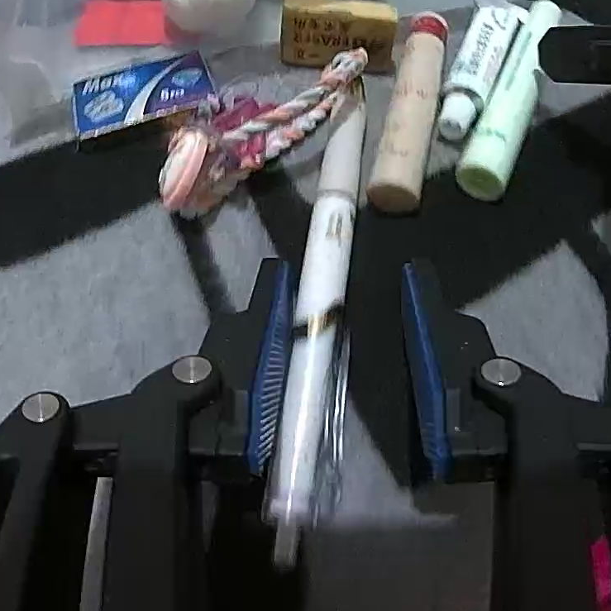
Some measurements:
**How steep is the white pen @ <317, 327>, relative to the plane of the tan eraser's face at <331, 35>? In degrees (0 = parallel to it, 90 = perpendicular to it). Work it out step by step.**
Ends: upper <355, 82>; lower <281, 568>
Axis, lower to upper (right, down, forward): (0.15, -0.90, 0.42)
Other normal: (-0.10, 0.86, -0.49)
Result: 84°

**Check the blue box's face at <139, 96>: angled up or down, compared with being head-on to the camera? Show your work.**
Normal (right, down, forward): (0.05, -0.36, -0.93)
Result: Up

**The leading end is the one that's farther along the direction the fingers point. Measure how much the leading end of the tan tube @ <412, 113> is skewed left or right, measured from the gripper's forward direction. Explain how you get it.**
Ends: upper <431, 12>; lower <391, 213>
Axis, lower to upper (right, down, forward): (0.27, -0.89, 0.36)
Fingers: (0.07, -0.55, 0.83)
Result: Right by 16°

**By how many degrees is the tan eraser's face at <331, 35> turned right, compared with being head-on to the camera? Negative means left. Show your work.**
Normal (right, down, forward): (-0.10, 0.86, -0.49)
Result: -5

